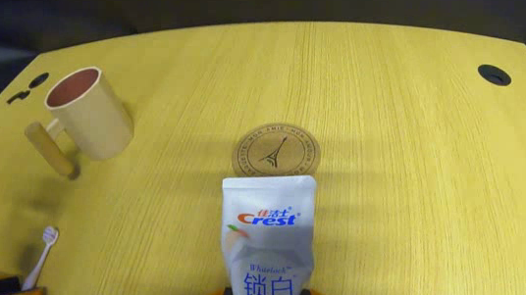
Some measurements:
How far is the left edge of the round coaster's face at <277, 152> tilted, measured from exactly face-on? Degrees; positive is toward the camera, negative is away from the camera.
-7
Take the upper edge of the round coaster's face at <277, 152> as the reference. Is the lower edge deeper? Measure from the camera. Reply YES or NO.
NO
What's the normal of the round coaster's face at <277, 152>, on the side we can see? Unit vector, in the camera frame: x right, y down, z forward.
(-0.13, -0.63, -0.76)
